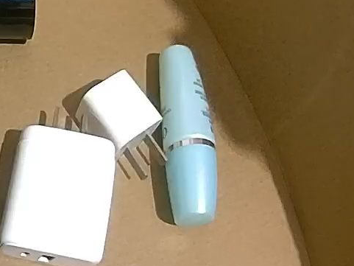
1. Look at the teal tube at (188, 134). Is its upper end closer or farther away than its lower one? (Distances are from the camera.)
farther away
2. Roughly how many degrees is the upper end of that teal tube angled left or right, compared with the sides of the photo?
7° left
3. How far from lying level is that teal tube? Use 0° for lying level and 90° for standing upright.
4°
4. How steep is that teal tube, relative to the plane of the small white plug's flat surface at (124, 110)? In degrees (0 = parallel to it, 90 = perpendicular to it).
2°
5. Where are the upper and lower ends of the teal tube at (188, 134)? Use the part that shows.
(172, 44) and (195, 225)
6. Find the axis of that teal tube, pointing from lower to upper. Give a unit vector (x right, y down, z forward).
x=-0.12, y=-0.93, z=0.36
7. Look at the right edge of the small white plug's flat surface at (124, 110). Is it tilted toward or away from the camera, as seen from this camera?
away
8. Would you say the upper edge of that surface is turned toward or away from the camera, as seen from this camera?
away
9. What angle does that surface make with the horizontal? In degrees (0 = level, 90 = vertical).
4°
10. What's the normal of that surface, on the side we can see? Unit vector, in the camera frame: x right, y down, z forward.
x=0.40, y=-0.41, z=-0.82
